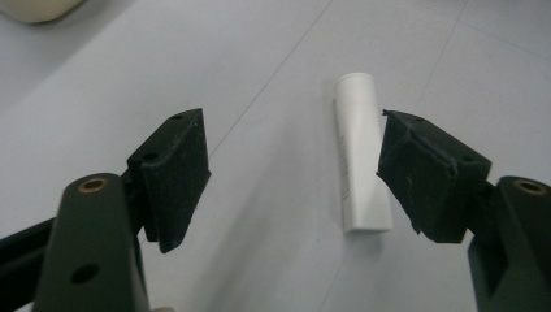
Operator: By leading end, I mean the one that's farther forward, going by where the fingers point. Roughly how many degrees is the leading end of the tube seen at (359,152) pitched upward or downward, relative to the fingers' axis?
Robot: upward by 51 deg
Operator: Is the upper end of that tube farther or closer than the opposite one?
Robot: farther
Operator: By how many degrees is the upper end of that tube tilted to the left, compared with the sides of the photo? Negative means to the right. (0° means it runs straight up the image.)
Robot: 4
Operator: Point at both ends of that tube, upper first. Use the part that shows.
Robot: (354,73) and (365,232)
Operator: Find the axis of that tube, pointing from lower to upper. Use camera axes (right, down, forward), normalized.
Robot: x=0.04, y=-0.93, z=0.36
